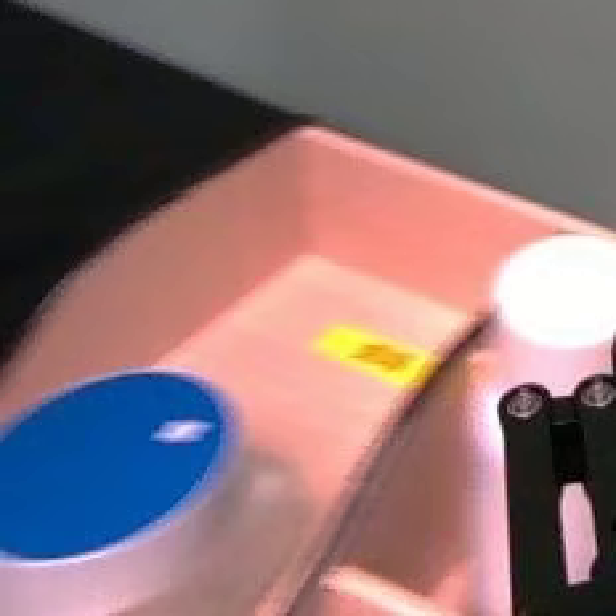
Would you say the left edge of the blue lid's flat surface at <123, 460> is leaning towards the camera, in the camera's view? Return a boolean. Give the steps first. Normal (right, down, forward): x=-0.08, y=-0.77, z=-0.63
Result: false
